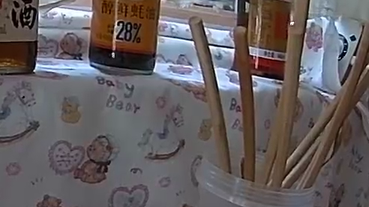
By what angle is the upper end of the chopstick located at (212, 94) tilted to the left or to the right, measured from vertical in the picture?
To the left by 11°
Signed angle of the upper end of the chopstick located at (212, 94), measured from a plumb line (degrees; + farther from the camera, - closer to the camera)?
-33
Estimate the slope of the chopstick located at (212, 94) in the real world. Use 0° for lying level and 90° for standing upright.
54°
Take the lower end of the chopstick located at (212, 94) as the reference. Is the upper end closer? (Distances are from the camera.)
Yes
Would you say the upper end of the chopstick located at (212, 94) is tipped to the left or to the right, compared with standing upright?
To the left
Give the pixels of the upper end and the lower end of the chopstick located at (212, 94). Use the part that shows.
(193, 15) and (225, 174)
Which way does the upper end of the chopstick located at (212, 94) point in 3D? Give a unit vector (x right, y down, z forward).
[-0.20, -0.76, -0.62]
